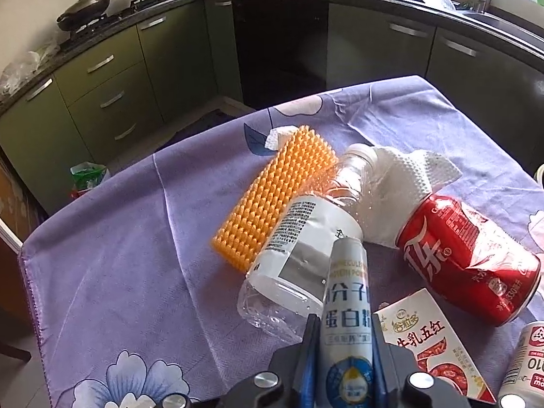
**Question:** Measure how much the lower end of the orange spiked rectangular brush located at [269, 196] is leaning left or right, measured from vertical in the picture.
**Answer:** left by 36 degrees

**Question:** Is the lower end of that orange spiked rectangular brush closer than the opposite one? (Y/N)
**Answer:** Y

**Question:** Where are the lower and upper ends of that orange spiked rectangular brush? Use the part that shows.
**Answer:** [225, 260] and [318, 134]

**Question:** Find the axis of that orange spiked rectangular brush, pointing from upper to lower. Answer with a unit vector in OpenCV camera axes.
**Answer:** (-0.54, 0.75, -0.38)

